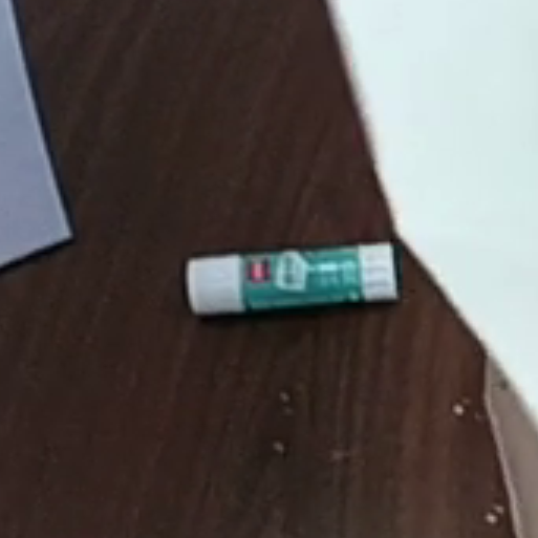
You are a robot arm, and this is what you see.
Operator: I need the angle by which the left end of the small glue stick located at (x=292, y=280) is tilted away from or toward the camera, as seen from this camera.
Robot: away from the camera by 6°
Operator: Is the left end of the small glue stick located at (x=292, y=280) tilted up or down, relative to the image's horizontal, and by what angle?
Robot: down by 5°
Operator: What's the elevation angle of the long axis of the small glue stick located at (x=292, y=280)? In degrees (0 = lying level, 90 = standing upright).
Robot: 1°
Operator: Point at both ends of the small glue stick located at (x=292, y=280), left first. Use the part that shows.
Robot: (x=188, y=288) and (x=396, y=271)
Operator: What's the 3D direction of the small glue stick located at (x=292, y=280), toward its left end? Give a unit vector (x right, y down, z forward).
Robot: [-0.99, 0.09, 0.12]
